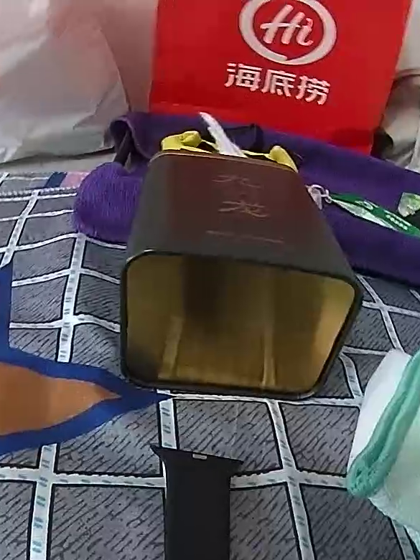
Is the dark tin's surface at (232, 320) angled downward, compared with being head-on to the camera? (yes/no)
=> Yes
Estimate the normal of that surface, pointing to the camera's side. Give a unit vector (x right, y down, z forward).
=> (0.02, 0.56, -0.83)
